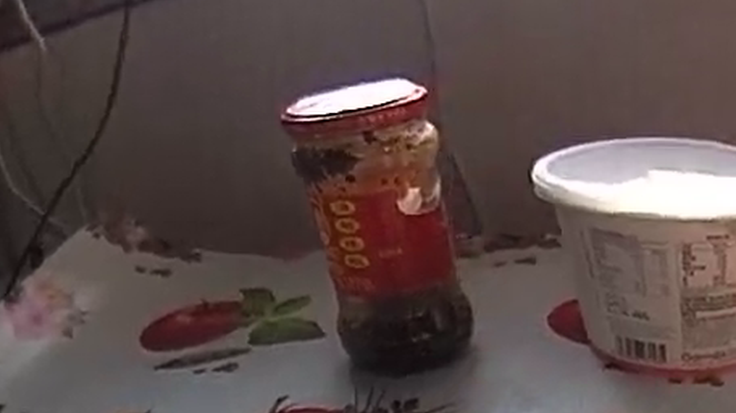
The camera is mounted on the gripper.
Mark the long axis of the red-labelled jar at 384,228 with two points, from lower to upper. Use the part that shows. 412,374 and 352,85
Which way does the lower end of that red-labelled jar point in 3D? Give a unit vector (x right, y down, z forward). x=0.18, y=0.94, z=0.28
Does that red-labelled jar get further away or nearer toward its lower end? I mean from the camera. Further away
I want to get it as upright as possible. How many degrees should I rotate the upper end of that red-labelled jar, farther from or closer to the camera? 0°
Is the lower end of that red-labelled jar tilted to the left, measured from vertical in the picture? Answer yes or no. No
